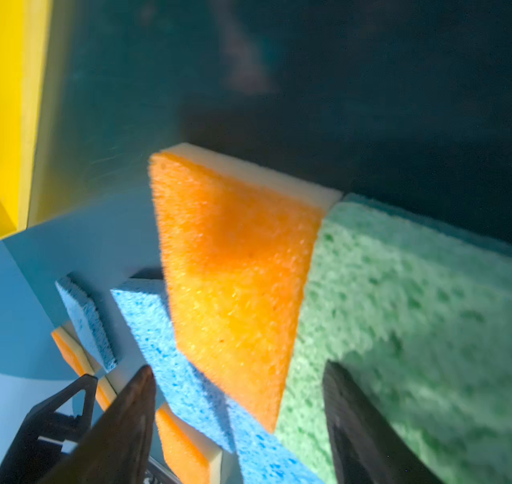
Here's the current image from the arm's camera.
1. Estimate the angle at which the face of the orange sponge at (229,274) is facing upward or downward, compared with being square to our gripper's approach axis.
down by 1 deg
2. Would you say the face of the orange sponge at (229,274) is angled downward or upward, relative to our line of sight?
down
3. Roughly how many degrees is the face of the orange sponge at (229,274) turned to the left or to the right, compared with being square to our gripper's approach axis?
left by 40 deg
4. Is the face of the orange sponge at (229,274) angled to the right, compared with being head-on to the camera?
nope
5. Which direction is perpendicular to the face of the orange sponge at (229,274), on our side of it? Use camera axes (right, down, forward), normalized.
x=-0.57, y=0.41, z=-0.71
